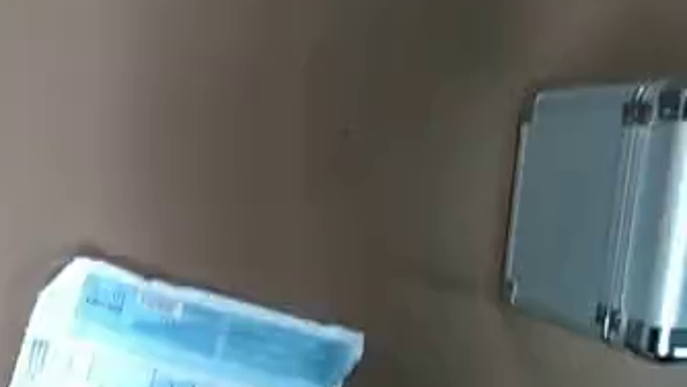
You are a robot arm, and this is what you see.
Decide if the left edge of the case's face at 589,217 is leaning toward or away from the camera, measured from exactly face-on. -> Away
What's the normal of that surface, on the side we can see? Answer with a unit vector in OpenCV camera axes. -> x=-0.93, y=-0.05, z=-0.35
